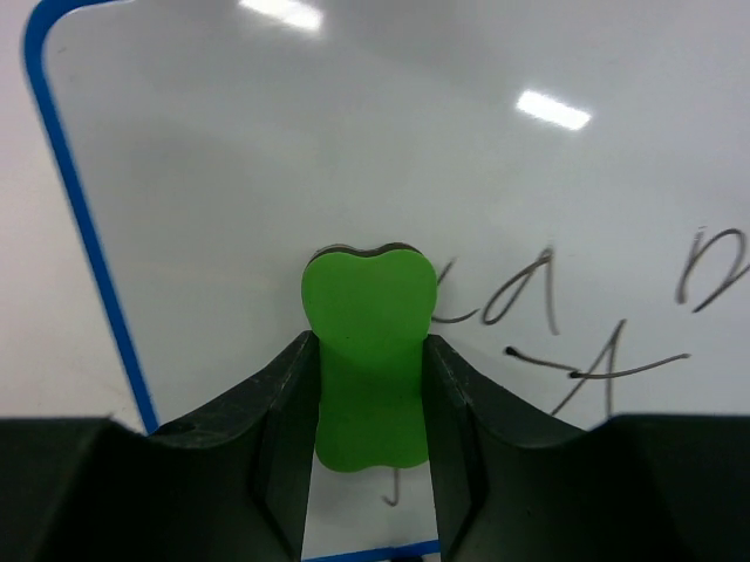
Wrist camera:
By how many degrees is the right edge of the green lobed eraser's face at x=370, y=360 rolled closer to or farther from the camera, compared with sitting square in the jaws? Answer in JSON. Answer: {"direction": "farther", "degrees": 2}
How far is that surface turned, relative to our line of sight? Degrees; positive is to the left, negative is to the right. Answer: -2
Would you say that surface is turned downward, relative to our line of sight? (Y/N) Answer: Y
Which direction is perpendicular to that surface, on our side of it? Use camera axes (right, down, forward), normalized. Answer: (0.04, 0.17, -0.98)
